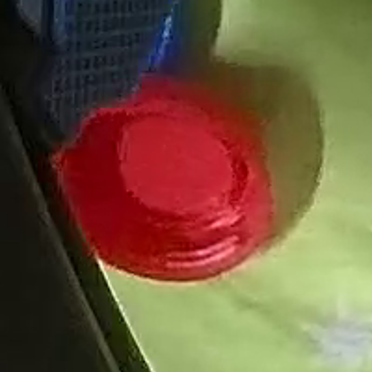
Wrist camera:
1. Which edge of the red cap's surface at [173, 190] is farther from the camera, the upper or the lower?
Lower
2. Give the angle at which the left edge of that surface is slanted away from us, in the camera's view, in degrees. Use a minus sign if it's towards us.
16
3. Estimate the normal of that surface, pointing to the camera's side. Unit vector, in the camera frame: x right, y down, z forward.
(-0.27, 0.16, -0.95)
